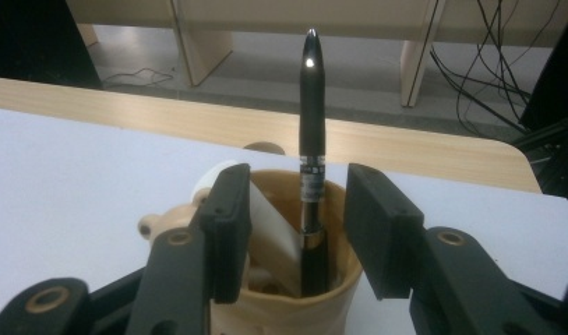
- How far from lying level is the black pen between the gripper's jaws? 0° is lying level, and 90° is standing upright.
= 57 deg.
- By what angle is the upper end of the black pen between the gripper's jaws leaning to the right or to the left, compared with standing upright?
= Left by 3 deg.
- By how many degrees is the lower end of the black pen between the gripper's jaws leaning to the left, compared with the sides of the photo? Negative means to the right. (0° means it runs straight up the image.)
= 0
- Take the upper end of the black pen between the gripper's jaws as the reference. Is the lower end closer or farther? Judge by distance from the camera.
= Farther.
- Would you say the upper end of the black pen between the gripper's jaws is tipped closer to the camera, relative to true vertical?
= Nope.
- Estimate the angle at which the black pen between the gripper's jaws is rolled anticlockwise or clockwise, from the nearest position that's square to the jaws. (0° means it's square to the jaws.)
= Anticlockwise by 1 deg.
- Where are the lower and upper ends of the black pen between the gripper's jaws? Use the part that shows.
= (312, 297) and (313, 29)
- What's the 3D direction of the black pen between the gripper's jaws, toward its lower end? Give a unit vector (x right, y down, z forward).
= x=0.01, y=0.99, z=0.17
